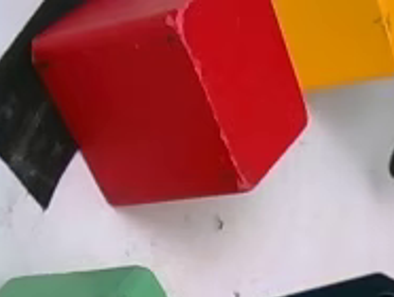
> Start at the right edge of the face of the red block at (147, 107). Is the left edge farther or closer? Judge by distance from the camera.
farther
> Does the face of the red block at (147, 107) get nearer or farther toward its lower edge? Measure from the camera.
farther
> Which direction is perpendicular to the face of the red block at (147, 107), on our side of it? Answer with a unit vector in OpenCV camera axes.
(-0.54, 0.48, -0.69)
